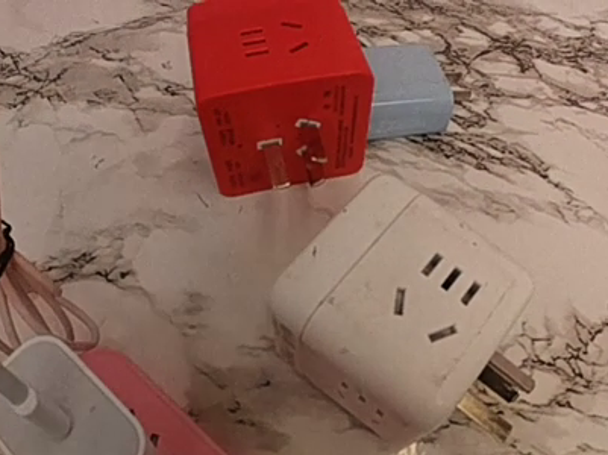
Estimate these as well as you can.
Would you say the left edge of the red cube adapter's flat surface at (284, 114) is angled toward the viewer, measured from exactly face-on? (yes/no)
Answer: yes
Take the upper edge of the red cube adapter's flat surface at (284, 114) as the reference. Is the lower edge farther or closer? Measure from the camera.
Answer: farther
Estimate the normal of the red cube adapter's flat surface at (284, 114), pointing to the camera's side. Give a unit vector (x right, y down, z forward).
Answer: [0.21, 0.83, -0.52]
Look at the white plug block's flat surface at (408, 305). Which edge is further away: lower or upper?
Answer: upper
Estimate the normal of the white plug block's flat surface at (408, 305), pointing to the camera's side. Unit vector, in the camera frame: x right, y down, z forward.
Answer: [-0.02, -0.50, -0.87]
